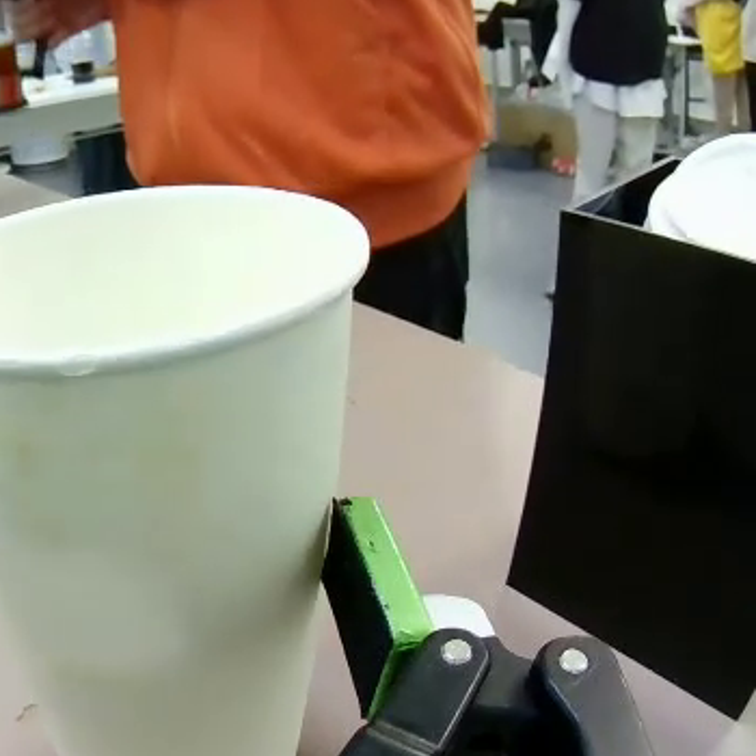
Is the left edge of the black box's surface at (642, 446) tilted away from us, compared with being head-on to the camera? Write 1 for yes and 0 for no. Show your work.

Normal (right, down, forward): x=-0.66, y=0.35, z=-0.66
Result: 1

